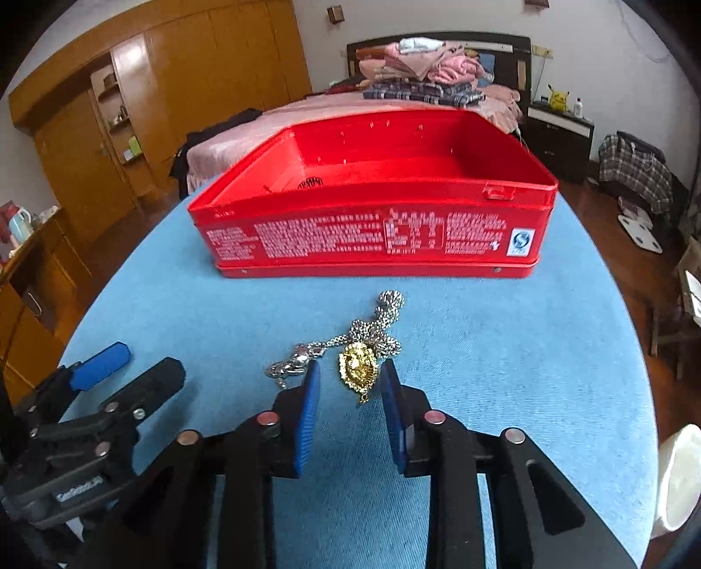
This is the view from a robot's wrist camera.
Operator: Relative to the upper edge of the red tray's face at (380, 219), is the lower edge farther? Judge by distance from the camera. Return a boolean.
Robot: true
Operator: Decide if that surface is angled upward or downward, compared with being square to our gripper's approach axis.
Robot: downward
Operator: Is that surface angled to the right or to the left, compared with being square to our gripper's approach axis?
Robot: to the left
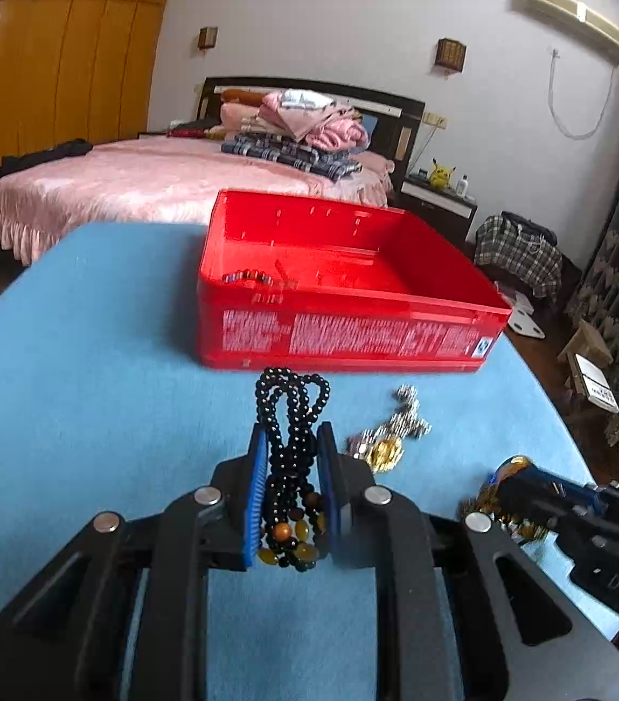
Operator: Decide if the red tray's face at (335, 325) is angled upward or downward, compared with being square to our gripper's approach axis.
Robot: downward
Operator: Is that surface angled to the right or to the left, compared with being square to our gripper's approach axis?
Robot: to the right
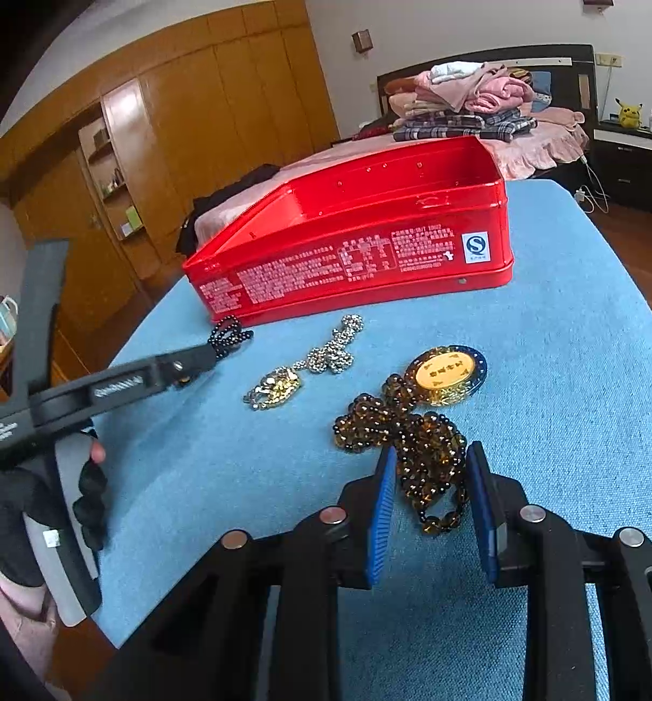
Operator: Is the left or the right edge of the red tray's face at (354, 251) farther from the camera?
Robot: the left edge
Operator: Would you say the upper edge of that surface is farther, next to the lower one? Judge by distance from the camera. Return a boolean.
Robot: false
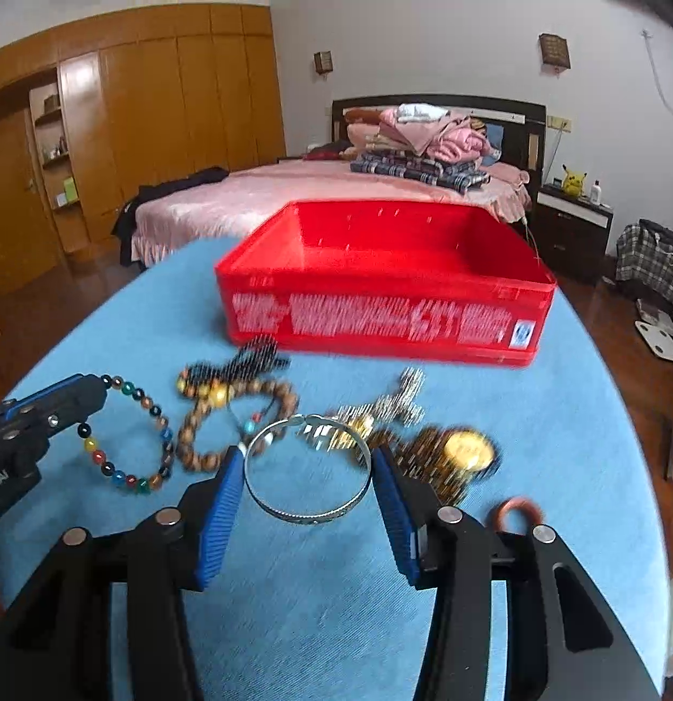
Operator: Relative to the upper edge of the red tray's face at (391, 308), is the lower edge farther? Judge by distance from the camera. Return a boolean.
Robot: true
